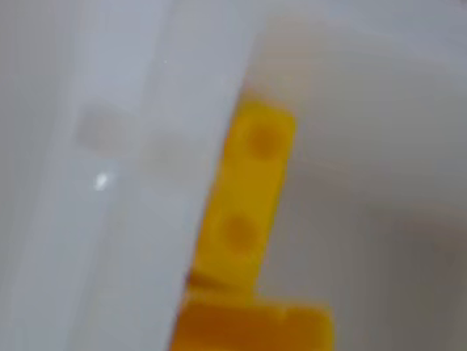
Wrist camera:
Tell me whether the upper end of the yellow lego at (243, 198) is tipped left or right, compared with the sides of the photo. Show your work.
Ends: upper (268, 101); lower (218, 294)
Result: right
